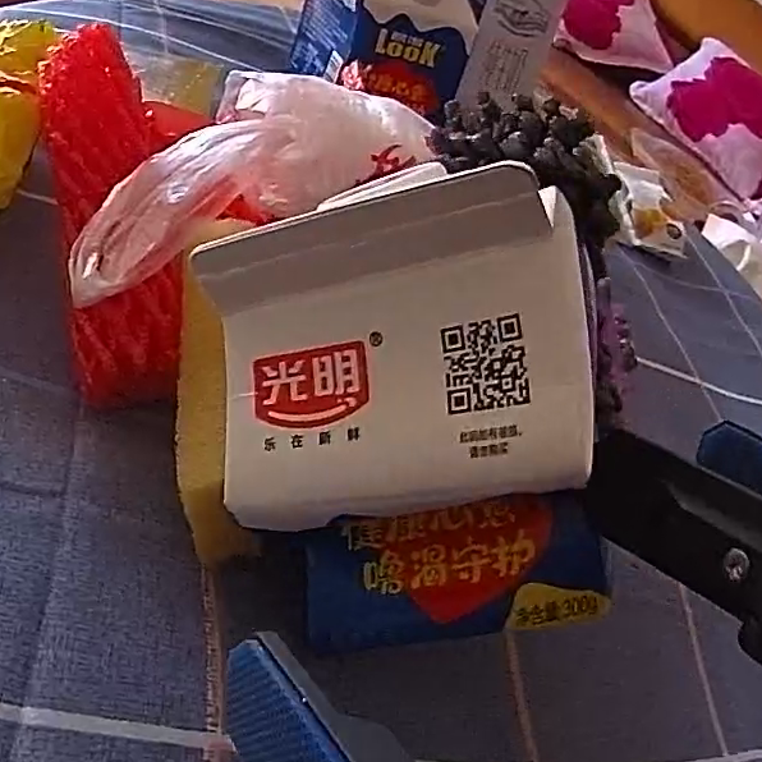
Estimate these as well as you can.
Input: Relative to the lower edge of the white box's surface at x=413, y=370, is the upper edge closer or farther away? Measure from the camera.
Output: Farther away
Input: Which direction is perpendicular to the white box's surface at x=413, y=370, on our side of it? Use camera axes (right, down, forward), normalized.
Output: x=-0.16, y=-0.20, z=-0.97
